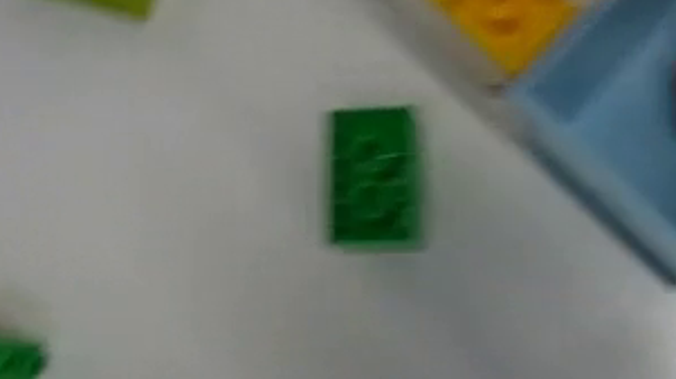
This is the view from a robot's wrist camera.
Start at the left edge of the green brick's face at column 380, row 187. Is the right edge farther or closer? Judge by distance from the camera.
closer

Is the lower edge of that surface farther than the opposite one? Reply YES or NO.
NO

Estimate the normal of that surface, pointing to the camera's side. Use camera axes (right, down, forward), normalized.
[-0.28, -0.20, -0.94]

